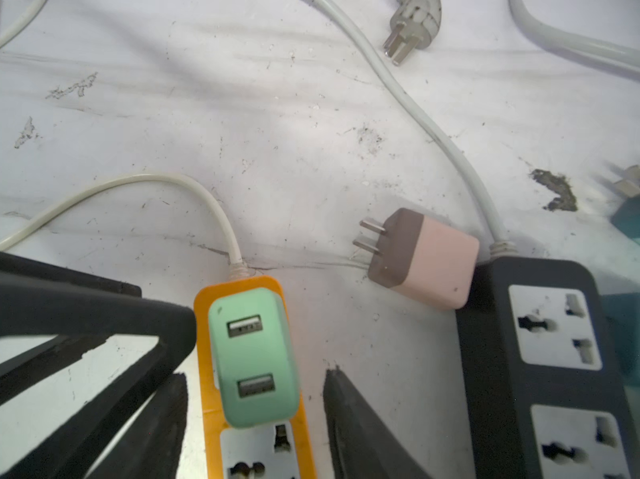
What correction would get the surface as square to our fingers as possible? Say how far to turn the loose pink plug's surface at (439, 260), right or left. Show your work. Normal (right, down, forward): (0.19, -0.26, -0.95)
Fingers: (-0.23, -0.47, 0.85)
Result: turn it right by 4°
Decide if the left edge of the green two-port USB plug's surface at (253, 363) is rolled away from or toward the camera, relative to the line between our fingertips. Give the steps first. Normal (right, down, forward): (0.10, -0.26, -0.96)
Line between the fingertips: (0.97, -0.01, 0.25)
Result: away from the camera
